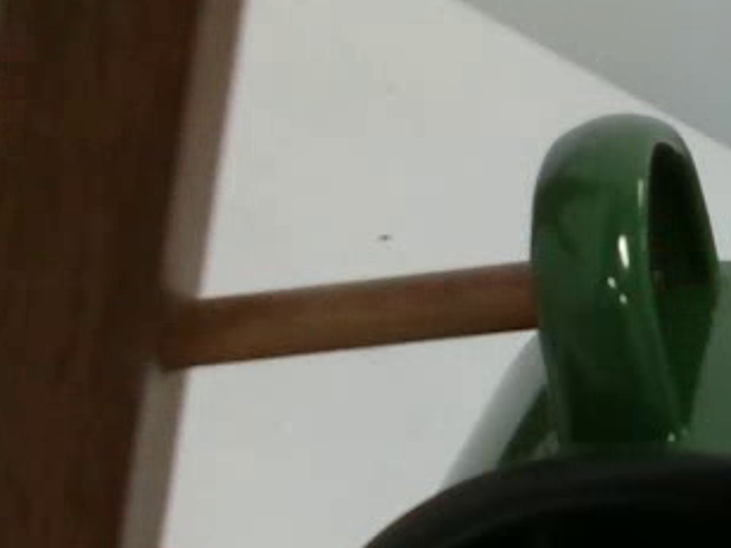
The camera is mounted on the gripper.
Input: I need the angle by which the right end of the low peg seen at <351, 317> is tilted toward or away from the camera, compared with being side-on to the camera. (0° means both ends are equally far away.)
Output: Toward the camera by 22 deg.
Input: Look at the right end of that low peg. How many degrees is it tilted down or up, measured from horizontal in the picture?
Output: Up by 7 deg.
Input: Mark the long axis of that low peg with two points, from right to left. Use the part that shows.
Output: <534, 296> and <156, 340>
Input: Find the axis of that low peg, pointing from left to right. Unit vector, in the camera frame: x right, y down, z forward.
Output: x=0.92, y=-0.14, z=-0.36
